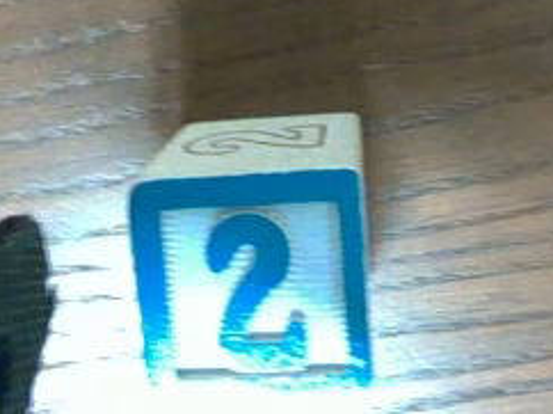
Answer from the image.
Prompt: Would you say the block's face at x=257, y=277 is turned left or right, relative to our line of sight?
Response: left

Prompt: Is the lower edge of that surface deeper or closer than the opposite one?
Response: deeper

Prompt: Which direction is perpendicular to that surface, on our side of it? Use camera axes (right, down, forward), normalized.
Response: [-0.11, 0.34, -0.93]

